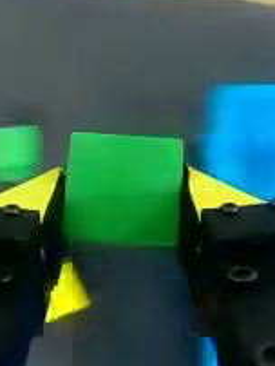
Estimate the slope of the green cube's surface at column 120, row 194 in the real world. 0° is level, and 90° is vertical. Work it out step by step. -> Normal (right, down, forward): [-0.01, -0.23, -0.97]
Up: [0.08, -0.36, -0.93]
Result: 9°
